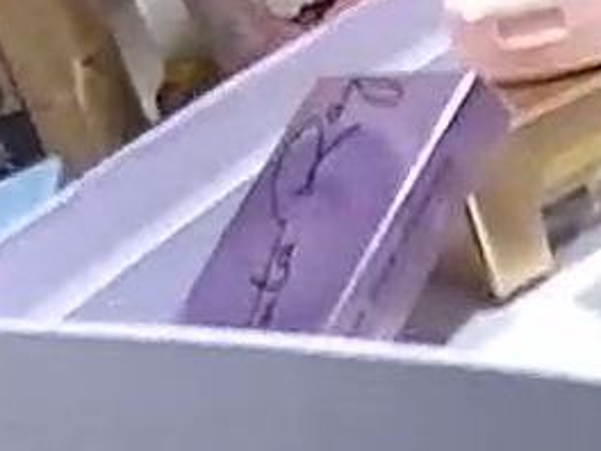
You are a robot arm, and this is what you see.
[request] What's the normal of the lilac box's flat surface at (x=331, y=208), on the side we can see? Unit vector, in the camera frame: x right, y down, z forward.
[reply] (-0.65, -0.53, -0.54)
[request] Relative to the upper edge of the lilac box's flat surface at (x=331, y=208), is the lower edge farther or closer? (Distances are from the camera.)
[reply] Closer.
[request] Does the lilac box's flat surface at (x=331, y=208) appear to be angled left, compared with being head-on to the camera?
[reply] Yes.
